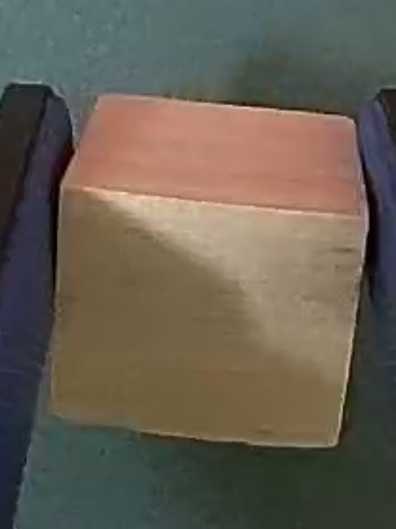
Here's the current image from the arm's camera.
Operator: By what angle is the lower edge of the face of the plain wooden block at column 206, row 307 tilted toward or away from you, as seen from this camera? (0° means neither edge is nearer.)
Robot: 35 degrees away.
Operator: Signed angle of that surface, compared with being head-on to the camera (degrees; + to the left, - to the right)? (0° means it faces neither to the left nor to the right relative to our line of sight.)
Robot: 7
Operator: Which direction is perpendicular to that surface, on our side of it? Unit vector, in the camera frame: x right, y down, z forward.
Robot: [-0.10, 0.54, -0.83]
